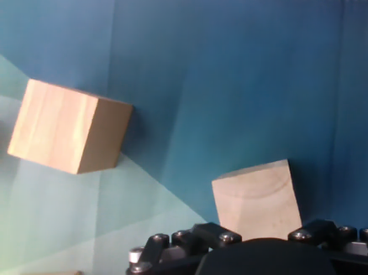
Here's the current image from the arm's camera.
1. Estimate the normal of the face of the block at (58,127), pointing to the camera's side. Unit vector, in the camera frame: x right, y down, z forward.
(-0.28, 0.00, -0.96)
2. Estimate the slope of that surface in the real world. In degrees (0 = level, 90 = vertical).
1°
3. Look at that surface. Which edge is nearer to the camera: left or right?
the right edge
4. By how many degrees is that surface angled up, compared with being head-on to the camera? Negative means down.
2
